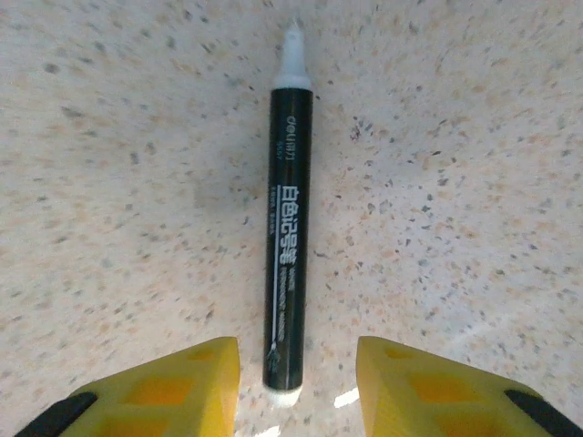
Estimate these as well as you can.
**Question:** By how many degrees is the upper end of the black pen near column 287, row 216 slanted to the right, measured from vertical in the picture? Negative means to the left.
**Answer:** 2

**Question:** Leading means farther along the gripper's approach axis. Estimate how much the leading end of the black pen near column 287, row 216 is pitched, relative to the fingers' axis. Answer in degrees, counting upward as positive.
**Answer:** 69

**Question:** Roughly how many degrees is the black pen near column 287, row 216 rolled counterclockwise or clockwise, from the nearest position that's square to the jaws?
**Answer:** Clockwise by 3 degrees.

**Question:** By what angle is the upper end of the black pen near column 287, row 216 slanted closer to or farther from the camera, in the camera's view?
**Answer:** Closer to the camera by 6 degrees.

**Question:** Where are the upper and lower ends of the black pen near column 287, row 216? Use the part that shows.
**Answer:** column 294, row 25 and column 282, row 405

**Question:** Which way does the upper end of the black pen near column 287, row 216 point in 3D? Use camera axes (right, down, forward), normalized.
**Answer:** [0.03, -1.00, -0.08]

